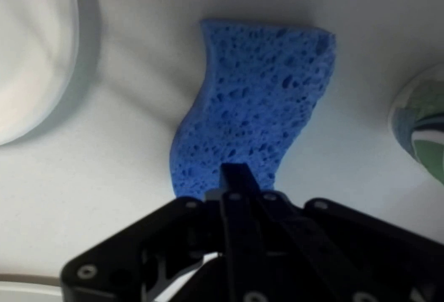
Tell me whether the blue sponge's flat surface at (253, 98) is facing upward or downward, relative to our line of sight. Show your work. Normal (right, down, forward): [0.23, 0.49, -0.84]
Result: Down.
